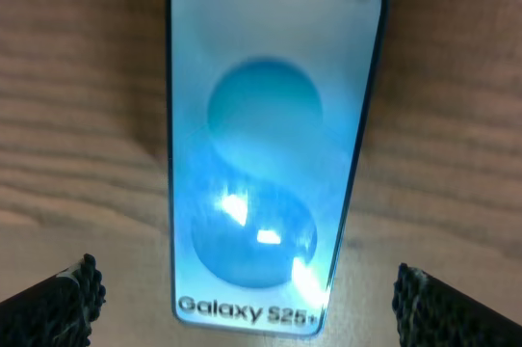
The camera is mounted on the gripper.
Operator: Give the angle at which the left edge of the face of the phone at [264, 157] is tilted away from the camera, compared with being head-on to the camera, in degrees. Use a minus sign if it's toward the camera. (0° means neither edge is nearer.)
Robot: 2
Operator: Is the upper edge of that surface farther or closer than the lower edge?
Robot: Closer
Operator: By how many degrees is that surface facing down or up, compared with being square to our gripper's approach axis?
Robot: 5 degrees up
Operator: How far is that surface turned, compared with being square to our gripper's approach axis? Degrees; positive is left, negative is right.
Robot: 4
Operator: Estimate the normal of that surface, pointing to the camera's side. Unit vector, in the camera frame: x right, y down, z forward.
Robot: x=-0.04, y=0.36, z=-0.93
